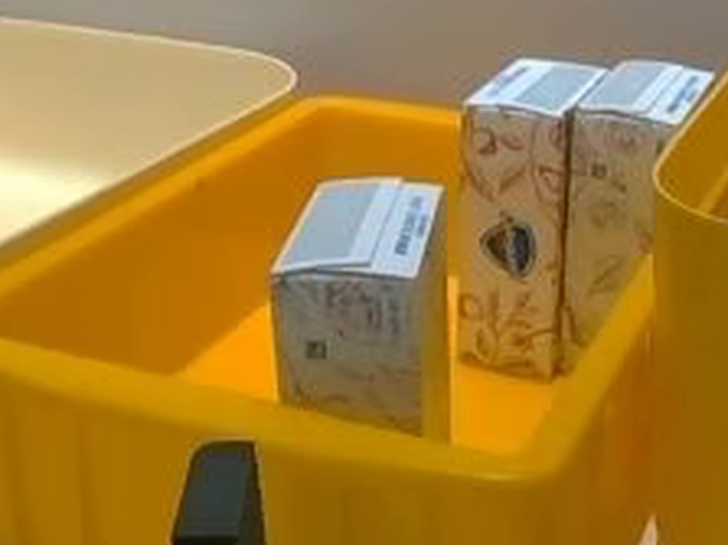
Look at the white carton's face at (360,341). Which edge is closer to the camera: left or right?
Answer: The right edge
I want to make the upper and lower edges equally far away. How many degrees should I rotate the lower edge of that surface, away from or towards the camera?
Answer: Turn it 27 deg towards the camera
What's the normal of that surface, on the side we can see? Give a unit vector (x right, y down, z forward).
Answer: [-0.21, 0.40, -0.89]
